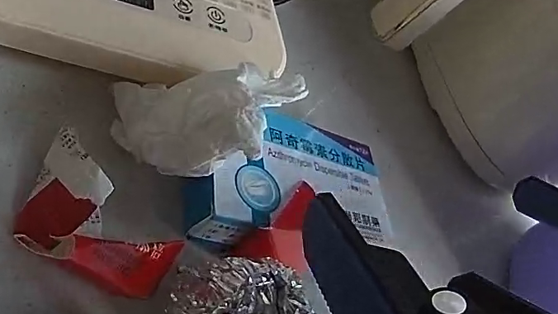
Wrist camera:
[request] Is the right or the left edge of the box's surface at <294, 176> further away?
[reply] right
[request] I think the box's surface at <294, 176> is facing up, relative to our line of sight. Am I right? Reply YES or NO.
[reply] YES
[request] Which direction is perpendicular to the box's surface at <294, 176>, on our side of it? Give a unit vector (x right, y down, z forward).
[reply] x=0.60, y=-0.51, z=-0.62
